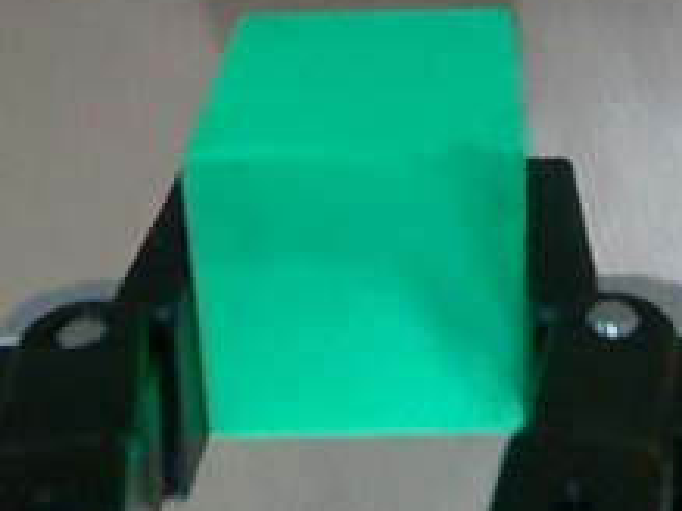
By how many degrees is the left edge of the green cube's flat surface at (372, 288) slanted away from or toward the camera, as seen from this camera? 3° away from the camera
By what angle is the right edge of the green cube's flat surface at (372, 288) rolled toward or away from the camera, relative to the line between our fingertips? 0°
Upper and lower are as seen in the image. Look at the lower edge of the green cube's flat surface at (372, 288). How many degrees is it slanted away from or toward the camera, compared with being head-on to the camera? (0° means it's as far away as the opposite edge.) 29° away from the camera
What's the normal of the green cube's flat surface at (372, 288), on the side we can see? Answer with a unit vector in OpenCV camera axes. (-0.07, 0.47, -0.88)
